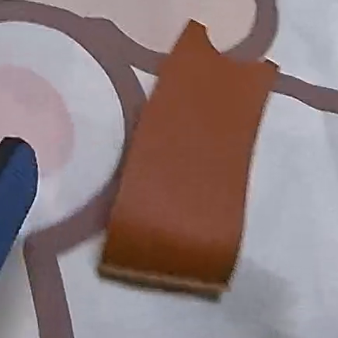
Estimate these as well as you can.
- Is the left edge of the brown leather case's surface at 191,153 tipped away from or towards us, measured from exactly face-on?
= towards
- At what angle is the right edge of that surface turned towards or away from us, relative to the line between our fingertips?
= 11° away
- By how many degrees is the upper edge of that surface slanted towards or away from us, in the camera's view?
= 30° away
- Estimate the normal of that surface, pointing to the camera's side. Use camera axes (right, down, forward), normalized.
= [0.17, -0.46, -0.87]
